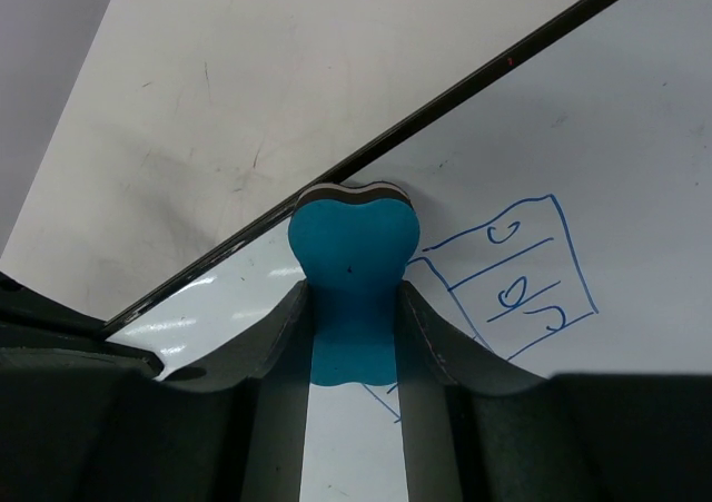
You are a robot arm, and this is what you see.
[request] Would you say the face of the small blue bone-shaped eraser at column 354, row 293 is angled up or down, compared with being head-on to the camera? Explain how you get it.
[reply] Normal (right, down, forward): x=0.01, y=0.50, z=-0.87
Result: down
